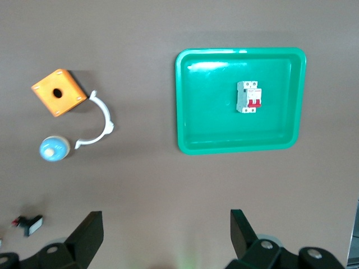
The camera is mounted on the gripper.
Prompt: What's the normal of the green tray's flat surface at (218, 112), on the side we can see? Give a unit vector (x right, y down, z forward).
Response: x=0.10, y=0.25, z=-0.96

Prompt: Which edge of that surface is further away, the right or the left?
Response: The right edge

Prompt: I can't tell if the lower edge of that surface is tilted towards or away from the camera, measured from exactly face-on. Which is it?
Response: Away from the camera

